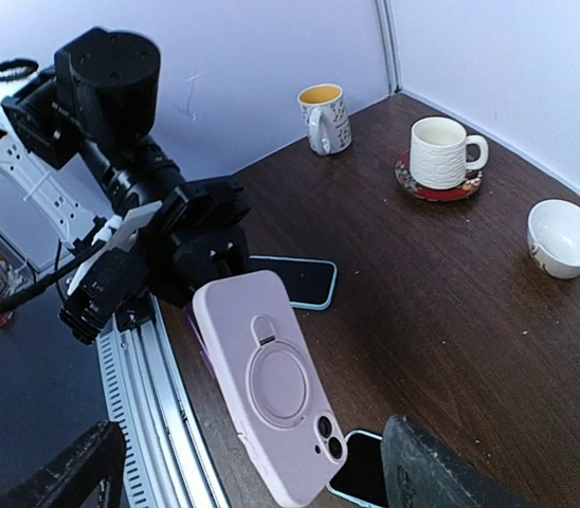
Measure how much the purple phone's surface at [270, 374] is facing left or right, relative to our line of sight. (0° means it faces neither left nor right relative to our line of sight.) 44 deg right
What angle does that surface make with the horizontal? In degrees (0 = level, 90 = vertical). 58 deg
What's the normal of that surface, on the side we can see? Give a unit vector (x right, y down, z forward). x=0.71, y=-0.41, z=-0.57
